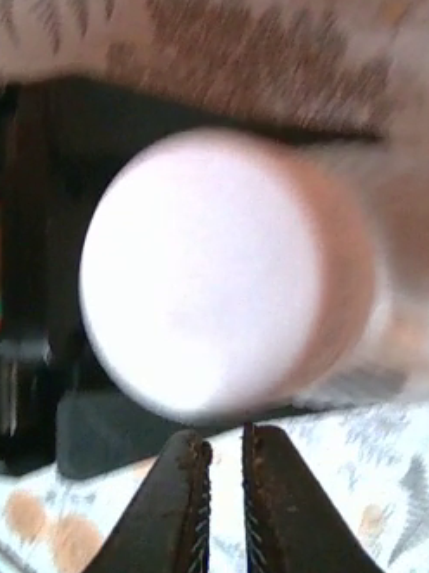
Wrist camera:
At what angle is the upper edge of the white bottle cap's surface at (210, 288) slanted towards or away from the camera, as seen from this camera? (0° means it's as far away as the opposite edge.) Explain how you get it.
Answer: Normal (right, down, forward): [-0.38, 0.01, -0.93]
Result: 1 deg towards
